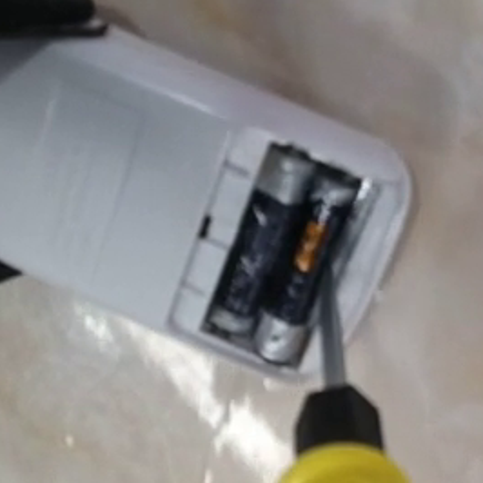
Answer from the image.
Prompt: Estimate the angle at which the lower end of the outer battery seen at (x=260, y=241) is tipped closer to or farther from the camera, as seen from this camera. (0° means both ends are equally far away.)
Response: Farther from the camera by 28 deg.

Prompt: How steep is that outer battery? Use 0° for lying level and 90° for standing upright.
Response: 11 deg.

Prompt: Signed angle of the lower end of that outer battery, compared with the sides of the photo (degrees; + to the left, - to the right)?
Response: 22

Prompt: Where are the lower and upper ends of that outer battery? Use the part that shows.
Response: (x=225, y=332) and (x=296, y=152)

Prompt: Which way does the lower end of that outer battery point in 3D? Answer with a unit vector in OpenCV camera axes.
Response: x=-0.32, y=0.82, z=0.47

